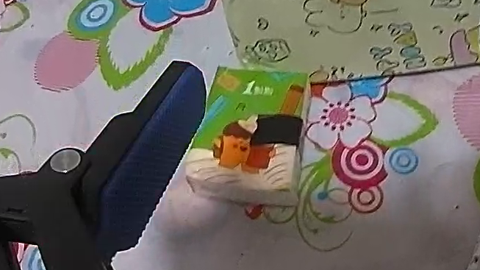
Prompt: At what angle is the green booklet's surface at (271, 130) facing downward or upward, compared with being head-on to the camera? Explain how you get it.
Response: Normal (right, down, forward): [-0.23, -0.49, -0.84]
Result: up by 30°

